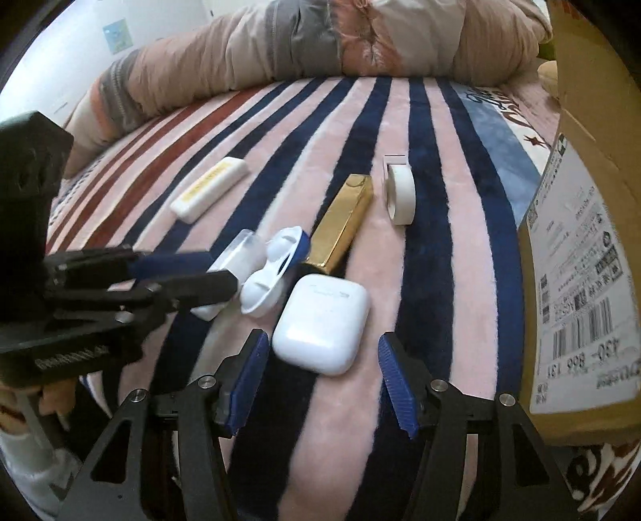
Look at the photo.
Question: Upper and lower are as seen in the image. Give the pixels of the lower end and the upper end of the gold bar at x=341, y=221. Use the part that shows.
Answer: x=316, y=270 and x=366, y=174

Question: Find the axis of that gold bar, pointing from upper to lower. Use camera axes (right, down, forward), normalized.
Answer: (-0.40, 0.78, -0.47)

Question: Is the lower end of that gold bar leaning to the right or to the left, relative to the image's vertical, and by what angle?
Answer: 27° left.

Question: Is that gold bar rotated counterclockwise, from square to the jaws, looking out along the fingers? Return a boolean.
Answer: False

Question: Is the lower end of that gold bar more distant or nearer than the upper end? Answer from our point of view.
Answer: Nearer.

